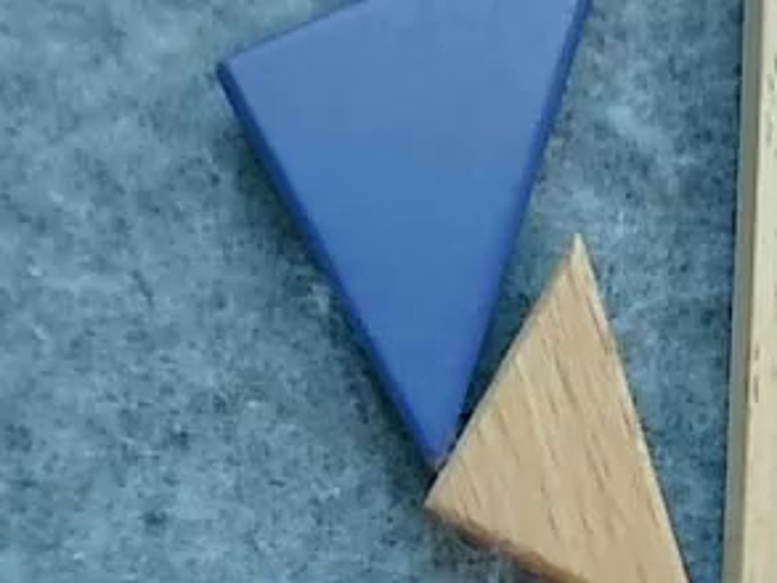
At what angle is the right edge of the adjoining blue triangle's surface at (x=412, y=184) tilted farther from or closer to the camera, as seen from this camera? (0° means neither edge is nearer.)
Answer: 2° farther from the camera.
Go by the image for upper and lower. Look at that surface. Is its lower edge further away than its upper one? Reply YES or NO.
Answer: NO
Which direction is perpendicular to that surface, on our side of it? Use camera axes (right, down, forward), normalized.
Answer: (0.01, -0.34, -0.94)
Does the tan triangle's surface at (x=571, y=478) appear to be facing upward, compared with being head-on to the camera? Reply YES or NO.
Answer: YES
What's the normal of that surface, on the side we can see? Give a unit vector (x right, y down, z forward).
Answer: (-0.04, -0.35, -0.94)
